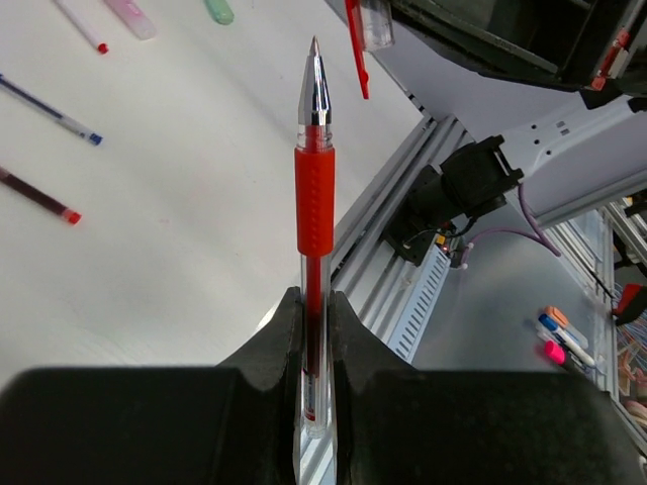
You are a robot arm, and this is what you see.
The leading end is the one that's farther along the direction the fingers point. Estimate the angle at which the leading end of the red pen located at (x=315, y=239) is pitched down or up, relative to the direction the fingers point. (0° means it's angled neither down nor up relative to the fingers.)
66 deg up.
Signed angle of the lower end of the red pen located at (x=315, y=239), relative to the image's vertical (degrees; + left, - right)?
0
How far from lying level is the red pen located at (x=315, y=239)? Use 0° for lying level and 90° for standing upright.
41 deg.
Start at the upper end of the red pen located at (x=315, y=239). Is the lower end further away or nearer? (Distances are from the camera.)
Further away.
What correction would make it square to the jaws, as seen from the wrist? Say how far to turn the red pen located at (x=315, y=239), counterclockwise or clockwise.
0 deg.
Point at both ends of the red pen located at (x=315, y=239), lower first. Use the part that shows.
(x=316, y=437) and (x=314, y=37)
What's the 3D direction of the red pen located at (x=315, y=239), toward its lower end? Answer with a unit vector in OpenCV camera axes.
[-0.01, 0.91, 0.42]
